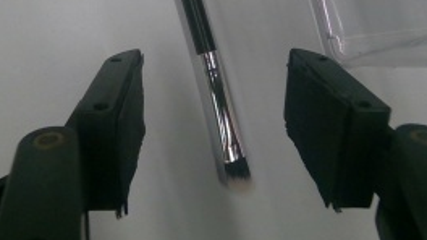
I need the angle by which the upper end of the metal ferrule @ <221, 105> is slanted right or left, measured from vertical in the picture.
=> Left by 13°
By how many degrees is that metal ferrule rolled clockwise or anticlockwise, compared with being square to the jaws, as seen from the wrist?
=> Anticlockwise by 14°
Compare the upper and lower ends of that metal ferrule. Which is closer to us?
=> Upper
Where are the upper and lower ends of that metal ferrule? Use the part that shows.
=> <209, 51> and <235, 161>
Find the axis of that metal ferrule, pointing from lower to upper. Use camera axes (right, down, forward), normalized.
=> x=-0.22, y=-0.96, z=-0.18
